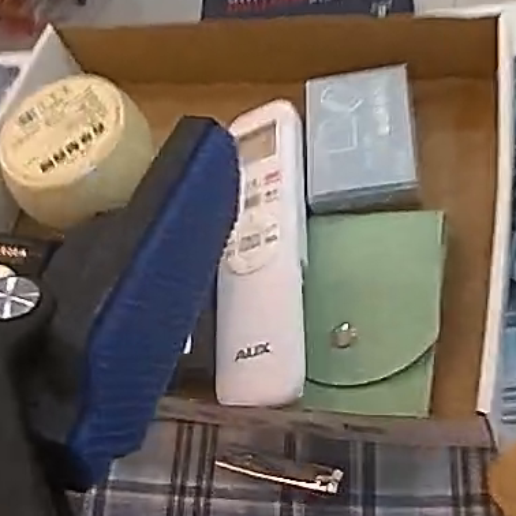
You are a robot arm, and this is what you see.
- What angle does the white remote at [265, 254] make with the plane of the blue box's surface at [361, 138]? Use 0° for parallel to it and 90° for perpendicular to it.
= 2°.
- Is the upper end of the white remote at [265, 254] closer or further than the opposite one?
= Further.
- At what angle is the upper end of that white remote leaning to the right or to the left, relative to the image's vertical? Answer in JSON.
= {"direction": "right", "degrees": 2}
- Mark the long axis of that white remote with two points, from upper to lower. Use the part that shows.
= [272, 99] and [263, 408]
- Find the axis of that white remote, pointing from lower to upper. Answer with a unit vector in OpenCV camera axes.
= x=0.05, y=-0.86, z=0.50
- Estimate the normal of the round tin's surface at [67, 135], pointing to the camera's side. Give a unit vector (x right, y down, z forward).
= x=-0.29, y=-0.49, z=-0.82
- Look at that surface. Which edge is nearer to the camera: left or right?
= The right edge.
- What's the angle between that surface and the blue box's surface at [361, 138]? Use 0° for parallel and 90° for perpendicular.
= 2°.
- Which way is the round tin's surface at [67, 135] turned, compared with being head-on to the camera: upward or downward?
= Up.
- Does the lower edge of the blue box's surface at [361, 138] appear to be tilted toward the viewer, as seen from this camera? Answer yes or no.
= Yes.
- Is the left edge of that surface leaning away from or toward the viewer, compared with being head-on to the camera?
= Away.
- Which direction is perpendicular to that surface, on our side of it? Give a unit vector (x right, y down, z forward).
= x=-0.29, y=-0.46, z=-0.84
